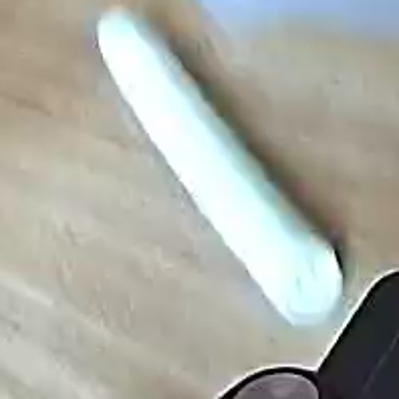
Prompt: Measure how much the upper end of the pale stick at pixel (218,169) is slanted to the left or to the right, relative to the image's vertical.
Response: 37° left

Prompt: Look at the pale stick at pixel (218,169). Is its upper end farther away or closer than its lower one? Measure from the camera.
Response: Farther away

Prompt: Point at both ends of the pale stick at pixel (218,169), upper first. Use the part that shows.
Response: (108,9) and (339,321)

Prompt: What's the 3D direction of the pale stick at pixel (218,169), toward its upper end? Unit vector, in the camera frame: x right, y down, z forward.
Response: [-0.38, -0.52, 0.76]

